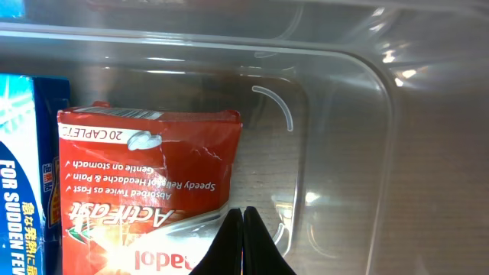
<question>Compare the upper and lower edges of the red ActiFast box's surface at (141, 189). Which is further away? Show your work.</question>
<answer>Normal (right, down, forward): x=0.04, y=0.11, z=-0.99
Result: Lower.</answer>
